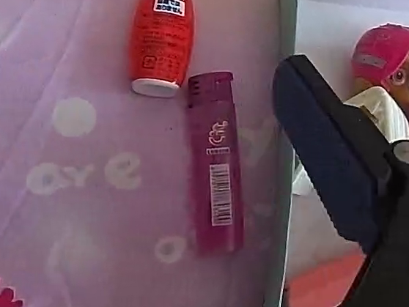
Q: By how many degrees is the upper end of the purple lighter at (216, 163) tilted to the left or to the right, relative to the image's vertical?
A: 3° to the left
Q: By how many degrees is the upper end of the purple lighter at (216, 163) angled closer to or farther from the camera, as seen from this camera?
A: 7° farther from the camera
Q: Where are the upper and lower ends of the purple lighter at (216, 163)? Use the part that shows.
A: (209, 72) and (219, 253)
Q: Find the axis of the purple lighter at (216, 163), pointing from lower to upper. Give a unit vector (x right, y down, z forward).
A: (-0.07, -0.99, 0.15)
